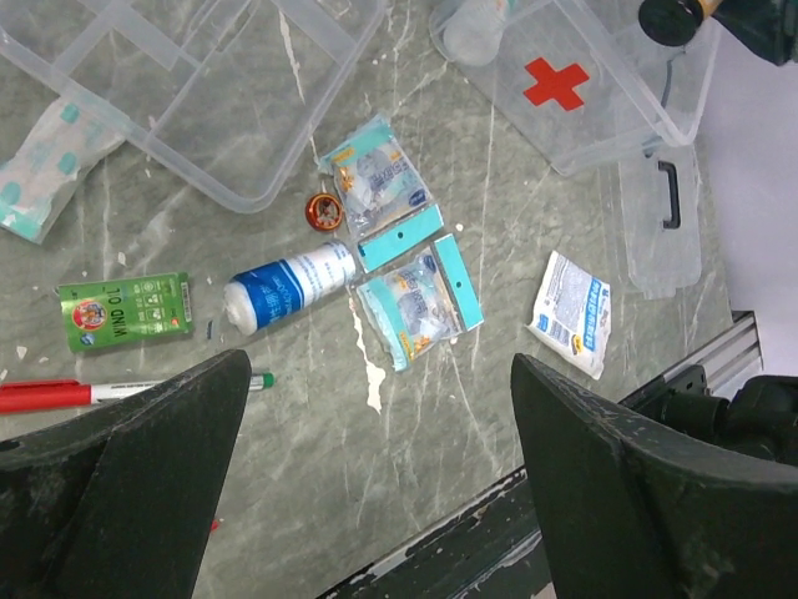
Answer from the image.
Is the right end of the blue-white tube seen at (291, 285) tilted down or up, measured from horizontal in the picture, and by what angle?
25 degrees up
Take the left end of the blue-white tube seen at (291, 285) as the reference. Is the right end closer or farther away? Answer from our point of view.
farther away
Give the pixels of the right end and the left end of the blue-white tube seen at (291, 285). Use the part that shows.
(352, 256) and (227, 315)
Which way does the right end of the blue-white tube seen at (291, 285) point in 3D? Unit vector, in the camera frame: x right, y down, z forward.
[0.74, -0.42, 0.53]
